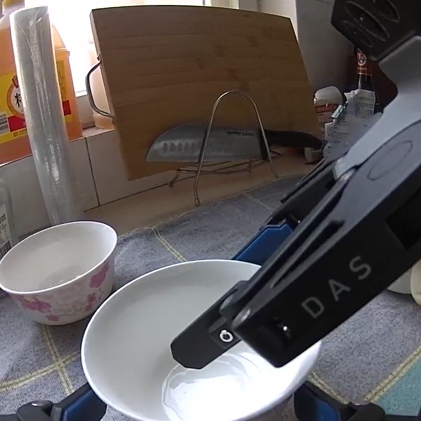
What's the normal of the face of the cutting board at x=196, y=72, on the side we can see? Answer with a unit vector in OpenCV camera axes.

(0.51, 0.01, -0.86)

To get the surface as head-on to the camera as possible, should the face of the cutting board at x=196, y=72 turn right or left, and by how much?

Turn it left by 30°

